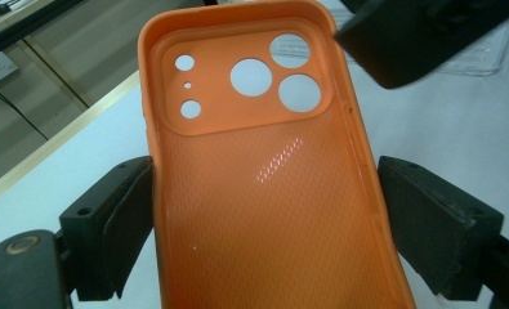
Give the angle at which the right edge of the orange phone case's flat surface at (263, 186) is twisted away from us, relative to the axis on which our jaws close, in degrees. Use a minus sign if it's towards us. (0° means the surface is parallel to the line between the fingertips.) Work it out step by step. Normal (right, down, forward): (0.07, -0.26, -0.96)
Line between the fingertips: (1.00, 0.00, 0.06)
Result: 0
